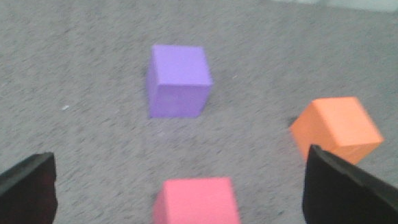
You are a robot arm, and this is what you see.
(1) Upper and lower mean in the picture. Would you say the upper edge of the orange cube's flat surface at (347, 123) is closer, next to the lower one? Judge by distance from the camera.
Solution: No
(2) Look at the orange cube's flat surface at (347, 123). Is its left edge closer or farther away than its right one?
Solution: Closer
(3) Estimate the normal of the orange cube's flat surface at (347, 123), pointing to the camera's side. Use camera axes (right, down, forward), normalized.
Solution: (0.25, -0.58, -0.77)
